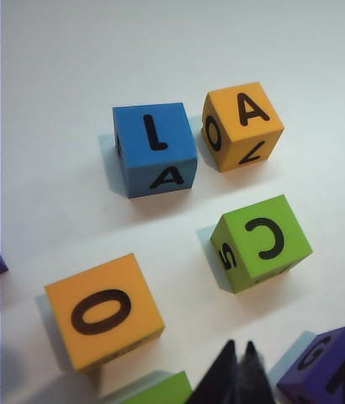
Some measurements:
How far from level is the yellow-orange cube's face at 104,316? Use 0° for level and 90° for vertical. 0°
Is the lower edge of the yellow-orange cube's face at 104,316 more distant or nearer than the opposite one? Nearer
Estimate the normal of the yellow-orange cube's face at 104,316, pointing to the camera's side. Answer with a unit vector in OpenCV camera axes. (0.08, -0.42, -0.91)
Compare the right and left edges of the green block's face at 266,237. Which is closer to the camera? Left
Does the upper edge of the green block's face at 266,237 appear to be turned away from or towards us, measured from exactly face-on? Away
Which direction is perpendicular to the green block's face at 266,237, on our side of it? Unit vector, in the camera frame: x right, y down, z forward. (0.08, -0.41, -0.91)
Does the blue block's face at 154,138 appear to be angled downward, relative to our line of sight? No
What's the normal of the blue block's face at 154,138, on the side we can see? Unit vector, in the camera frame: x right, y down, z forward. (0.08, -0.40, -0.91)
